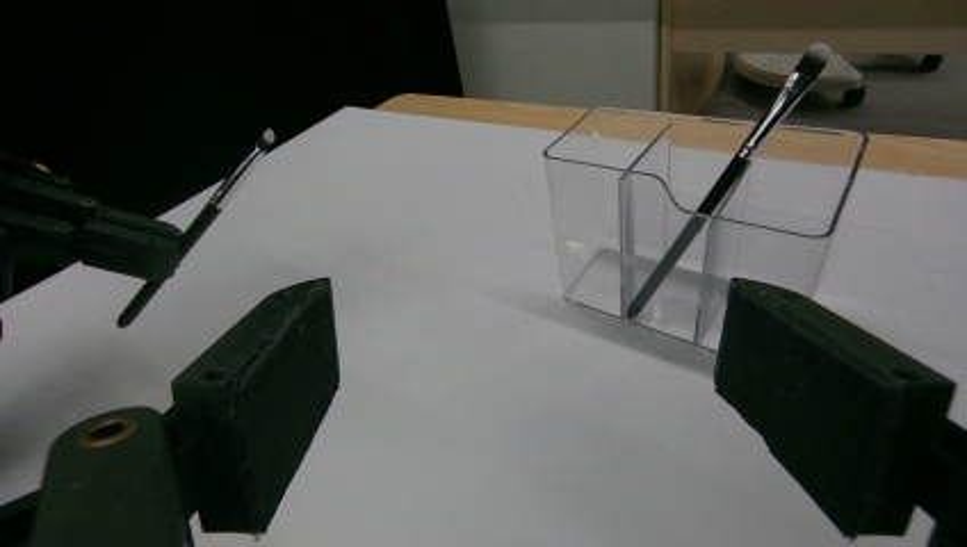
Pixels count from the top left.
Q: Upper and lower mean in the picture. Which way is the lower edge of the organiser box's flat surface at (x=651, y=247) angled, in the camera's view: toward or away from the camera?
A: away from the camera
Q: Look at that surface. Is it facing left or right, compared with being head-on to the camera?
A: left
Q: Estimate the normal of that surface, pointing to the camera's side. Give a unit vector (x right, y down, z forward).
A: x=-0.60, y=0.62, z=-0.51
